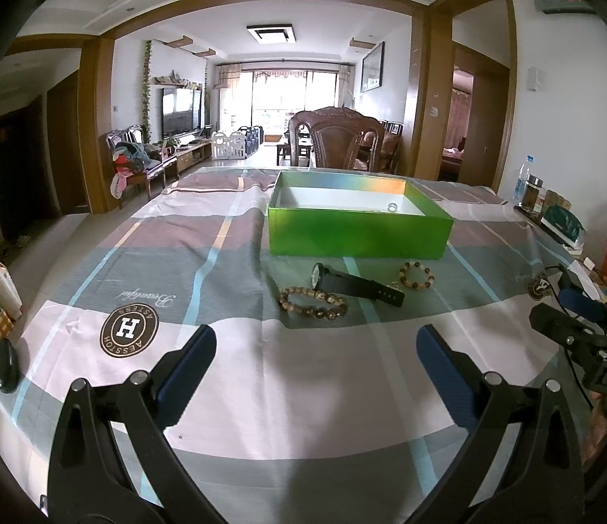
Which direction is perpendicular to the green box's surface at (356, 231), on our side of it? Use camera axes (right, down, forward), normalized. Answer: [0.01, 0.60, -0.80]
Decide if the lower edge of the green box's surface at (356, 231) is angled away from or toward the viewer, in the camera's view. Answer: Away
